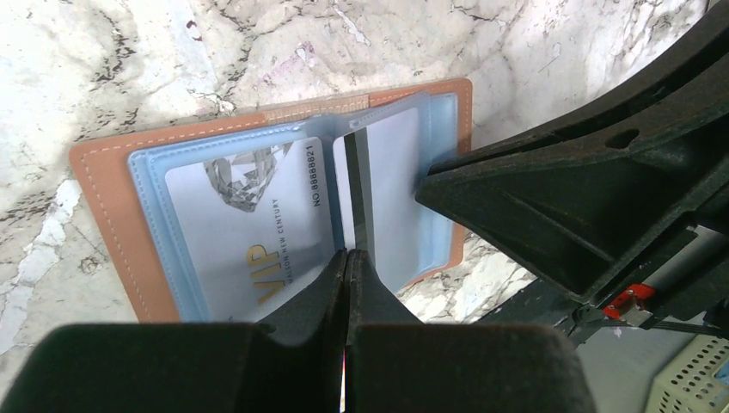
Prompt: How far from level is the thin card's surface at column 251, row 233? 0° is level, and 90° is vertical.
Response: 4 degrees

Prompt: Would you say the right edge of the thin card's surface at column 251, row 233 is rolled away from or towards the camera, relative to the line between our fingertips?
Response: Away

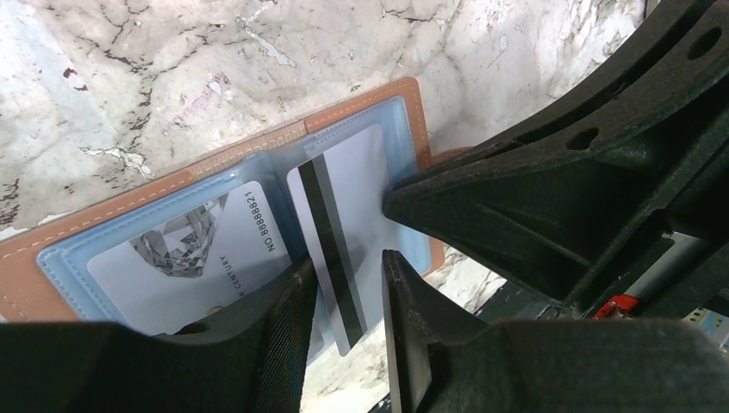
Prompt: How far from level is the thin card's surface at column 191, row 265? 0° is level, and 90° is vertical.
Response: 3 degrees

